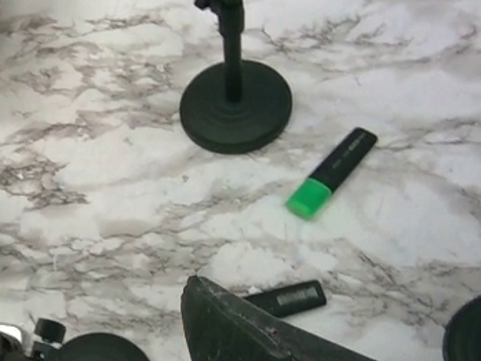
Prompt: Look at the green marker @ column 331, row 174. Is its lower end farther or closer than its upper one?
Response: closer

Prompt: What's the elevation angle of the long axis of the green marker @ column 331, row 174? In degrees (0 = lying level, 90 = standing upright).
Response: 2 degrees

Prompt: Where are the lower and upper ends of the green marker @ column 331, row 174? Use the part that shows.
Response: column 296, row 214 and column 369, row 131

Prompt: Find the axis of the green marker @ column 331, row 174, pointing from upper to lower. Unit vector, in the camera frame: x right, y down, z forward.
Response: (-0.61, 0.69, -0.40)

